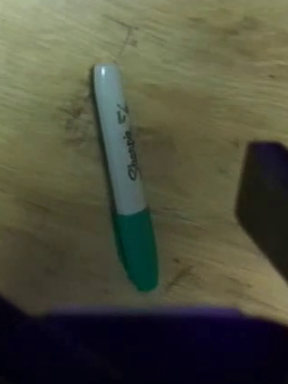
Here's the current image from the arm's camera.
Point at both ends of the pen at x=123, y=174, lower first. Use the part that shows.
x=143, y=291 and x=103, y=63

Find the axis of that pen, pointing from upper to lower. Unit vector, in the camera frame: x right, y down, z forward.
(0.13, 0.92, 0.37)

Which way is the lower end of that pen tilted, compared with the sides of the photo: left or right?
Right

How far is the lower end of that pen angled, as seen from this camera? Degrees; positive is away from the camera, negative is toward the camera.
20

